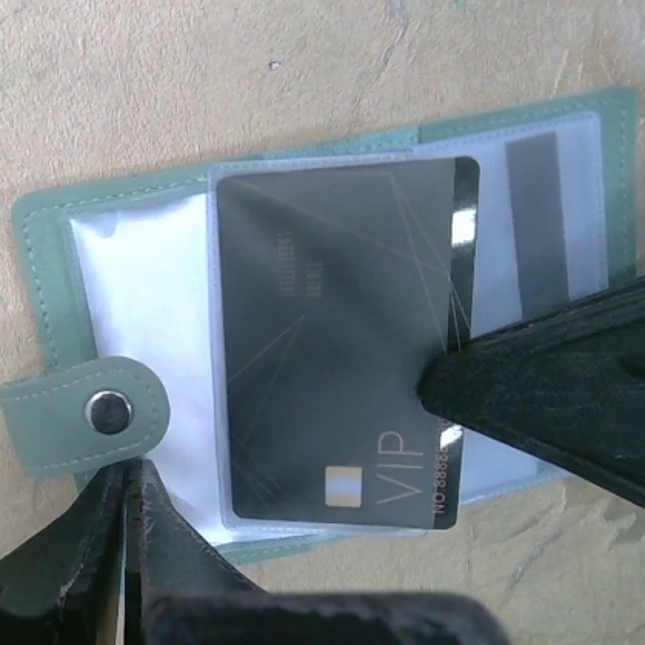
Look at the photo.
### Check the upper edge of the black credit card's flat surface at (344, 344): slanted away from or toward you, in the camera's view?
toward

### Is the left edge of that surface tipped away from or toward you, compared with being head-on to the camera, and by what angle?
2° toward

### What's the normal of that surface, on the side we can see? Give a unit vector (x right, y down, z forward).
[0.01, 0.19, -0.98]

